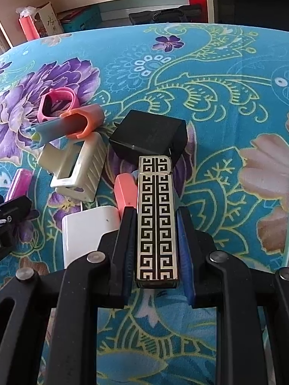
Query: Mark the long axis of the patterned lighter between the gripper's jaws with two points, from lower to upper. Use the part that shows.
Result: [157, 288] and [154, 156]
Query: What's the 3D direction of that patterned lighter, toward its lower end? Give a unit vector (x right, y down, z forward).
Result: [-0.01, 0.77, -0.64]
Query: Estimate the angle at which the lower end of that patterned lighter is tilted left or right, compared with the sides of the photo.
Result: 2 deg right
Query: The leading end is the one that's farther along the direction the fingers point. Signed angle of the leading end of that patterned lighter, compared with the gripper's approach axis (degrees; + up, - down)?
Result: 26
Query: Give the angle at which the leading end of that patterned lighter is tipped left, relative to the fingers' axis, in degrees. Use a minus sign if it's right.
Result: 1
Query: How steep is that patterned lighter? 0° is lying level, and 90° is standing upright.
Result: 13 deg
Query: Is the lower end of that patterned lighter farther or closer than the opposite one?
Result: closer
